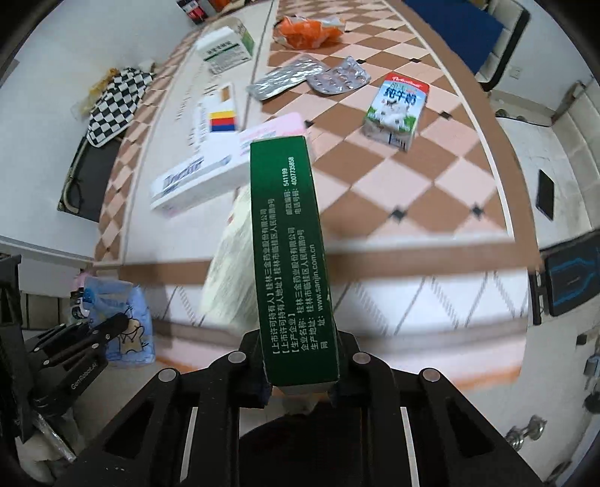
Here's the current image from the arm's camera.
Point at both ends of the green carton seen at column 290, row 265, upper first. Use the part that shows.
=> column 279, row 137 and column 302, row 393
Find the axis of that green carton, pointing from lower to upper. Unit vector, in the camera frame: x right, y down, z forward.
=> [-0.10, -0.96, 0.27]
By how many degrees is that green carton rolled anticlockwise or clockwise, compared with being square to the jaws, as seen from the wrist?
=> 6 deg anticlockwise
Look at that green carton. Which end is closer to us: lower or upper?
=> lower
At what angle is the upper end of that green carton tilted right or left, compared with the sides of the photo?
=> 5 deg left
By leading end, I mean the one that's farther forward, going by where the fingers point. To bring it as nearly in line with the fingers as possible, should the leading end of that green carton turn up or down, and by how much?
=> turn it 62 deg down
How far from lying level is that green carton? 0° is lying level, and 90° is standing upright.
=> 2 deg
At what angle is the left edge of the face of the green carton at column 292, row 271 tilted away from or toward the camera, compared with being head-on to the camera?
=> 7 deg away
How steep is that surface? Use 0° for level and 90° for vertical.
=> 12 deg
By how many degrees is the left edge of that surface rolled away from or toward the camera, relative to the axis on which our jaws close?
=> 5 deg away
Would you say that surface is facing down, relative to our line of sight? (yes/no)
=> no
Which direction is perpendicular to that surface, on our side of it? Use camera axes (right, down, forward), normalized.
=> [-0.09, -0.26, -0.96]
